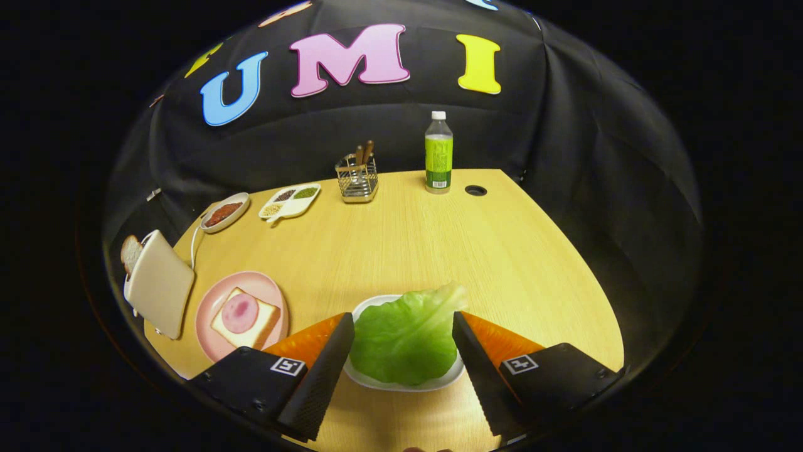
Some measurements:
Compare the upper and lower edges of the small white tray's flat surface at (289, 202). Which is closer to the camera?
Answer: The lower edge
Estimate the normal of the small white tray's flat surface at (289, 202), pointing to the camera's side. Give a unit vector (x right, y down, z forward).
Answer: [-0.06, -0.74, -0.67]
